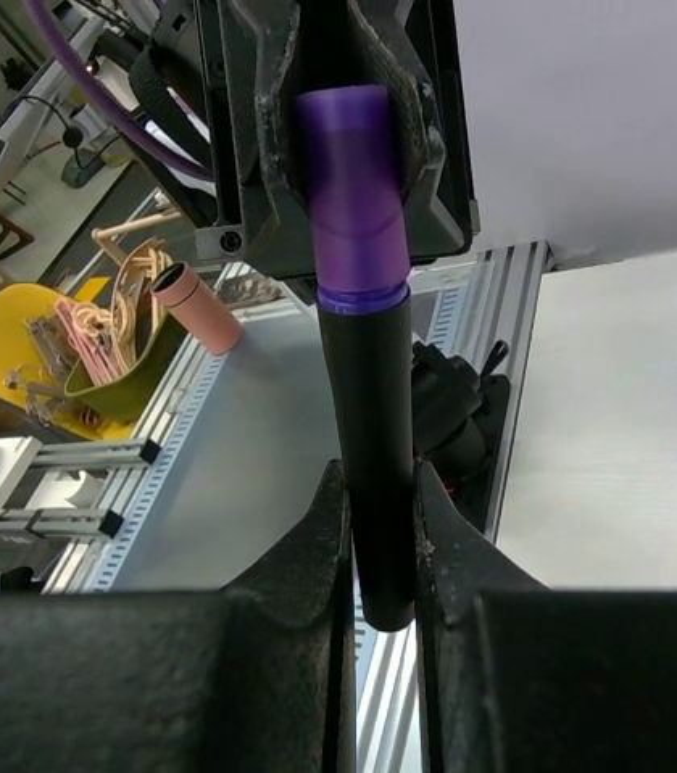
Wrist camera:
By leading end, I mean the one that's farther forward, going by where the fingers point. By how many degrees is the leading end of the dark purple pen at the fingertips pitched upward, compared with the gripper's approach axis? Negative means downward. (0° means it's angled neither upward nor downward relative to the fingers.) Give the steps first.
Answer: Ends: upper [349, 86]; lower [391, 630]
Axis, lower to upper (right, down, forward): (-0.09, -0.88, -0.46)
Fingers: (0.05, -0.76, 0.65)
Result: 68
